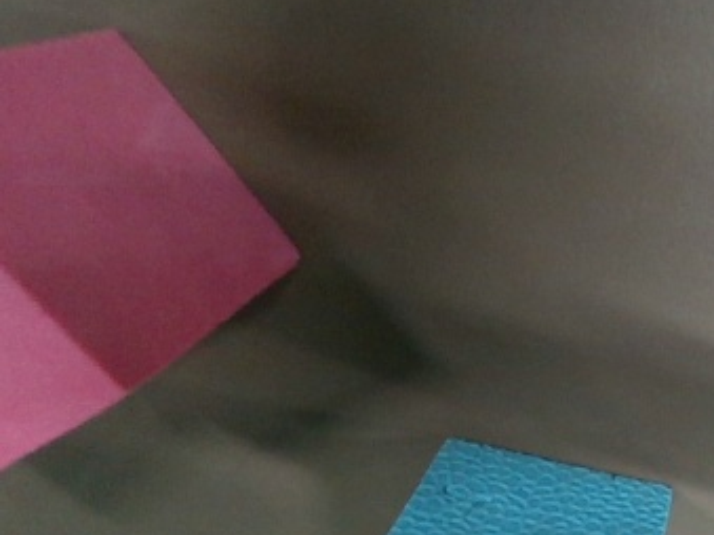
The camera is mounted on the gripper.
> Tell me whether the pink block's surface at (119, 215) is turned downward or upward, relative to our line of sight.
up
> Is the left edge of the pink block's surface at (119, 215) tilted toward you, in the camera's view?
yes
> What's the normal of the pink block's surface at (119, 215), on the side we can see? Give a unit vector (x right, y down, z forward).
(0.68, -0.44, -0.58)
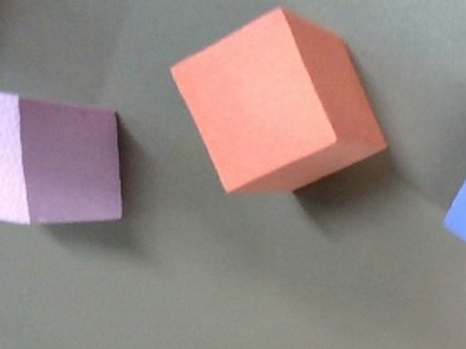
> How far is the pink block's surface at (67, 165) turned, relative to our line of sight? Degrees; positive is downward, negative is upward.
2
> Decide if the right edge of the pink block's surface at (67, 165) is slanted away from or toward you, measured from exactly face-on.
away
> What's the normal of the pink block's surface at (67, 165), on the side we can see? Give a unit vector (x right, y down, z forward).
(0.85, 0.05, -0.52)
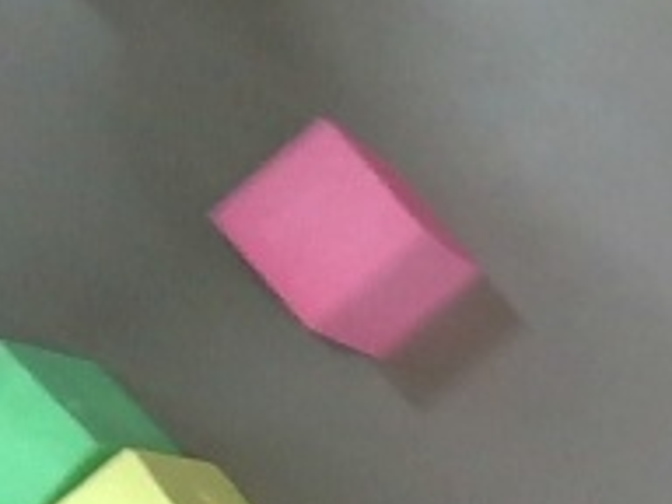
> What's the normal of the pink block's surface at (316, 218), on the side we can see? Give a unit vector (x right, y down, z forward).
(-0.44, -0.23, -0.87)
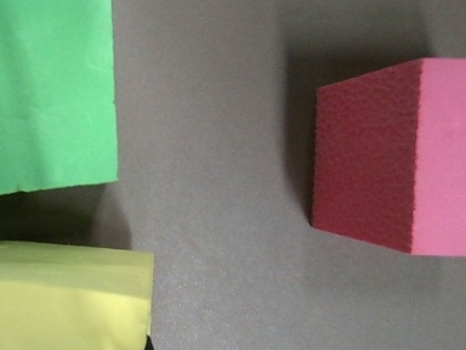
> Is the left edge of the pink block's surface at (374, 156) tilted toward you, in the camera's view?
no
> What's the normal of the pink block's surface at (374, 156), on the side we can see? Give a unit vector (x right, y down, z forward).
(-0.94, -0.02, -0.34)
